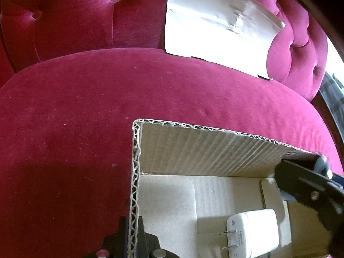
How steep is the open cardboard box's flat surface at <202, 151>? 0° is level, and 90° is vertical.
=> 88°.
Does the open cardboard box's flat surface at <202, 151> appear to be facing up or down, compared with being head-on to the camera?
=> Down.
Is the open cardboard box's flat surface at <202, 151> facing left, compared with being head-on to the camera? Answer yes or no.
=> No.
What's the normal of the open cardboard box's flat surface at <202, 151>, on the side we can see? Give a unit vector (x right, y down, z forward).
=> x=0.11, y=0.74, z=-0.67
